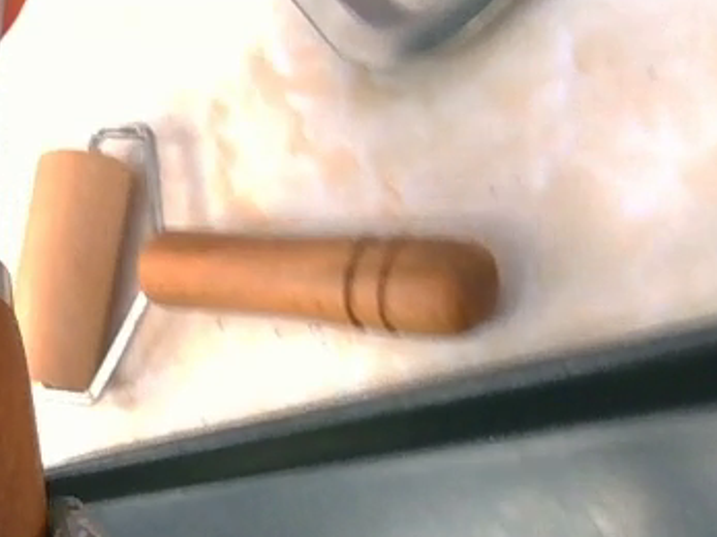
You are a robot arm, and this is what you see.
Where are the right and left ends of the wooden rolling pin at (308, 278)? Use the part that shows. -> (498, 293) and (137, 265)
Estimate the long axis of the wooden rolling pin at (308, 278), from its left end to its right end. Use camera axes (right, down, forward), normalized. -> (0.84, 0.08, -0.53)
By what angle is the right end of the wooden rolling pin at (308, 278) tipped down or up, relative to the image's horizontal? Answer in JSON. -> {"direction": "down", "degrees": 4}
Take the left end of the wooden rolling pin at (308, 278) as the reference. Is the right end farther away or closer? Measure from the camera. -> Closer.
